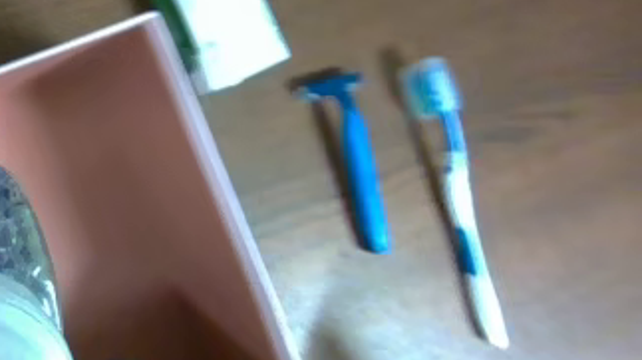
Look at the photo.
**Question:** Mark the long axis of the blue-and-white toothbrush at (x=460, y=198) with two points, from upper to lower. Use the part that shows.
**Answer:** (x=432, y=57) and (x=490, y=347)

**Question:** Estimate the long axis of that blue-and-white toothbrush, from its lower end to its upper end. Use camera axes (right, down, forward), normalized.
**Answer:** x=-0.19, y=-0.96, z=-0.20

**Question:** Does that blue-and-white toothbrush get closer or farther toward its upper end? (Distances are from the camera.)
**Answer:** Closer

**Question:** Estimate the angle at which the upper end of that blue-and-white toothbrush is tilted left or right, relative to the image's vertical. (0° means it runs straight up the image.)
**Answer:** 11° left

